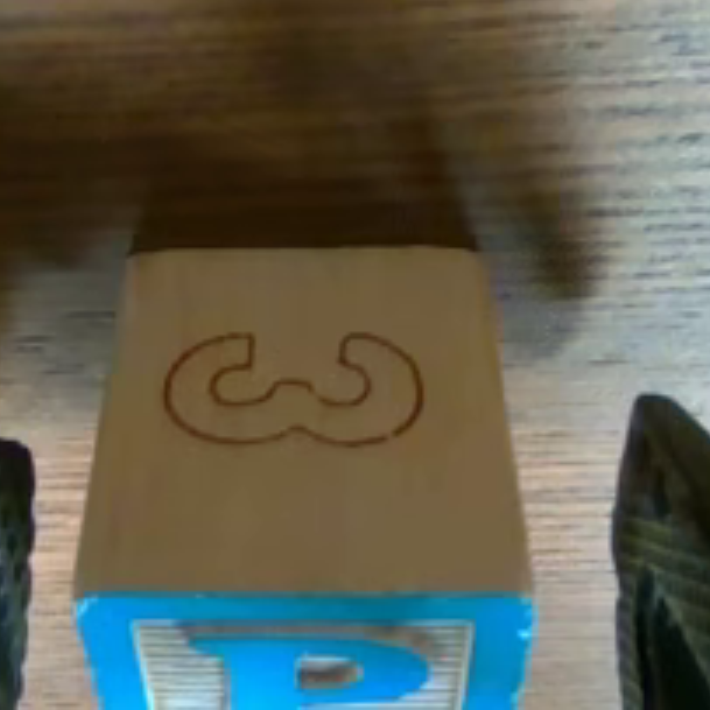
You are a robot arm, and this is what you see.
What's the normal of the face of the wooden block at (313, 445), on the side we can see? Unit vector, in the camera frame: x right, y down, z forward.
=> [0.05, -0.58, -0.81]
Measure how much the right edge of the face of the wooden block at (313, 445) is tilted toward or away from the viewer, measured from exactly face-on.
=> Away by 1°
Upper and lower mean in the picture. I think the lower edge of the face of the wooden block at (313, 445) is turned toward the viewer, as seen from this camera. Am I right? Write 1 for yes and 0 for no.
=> 1
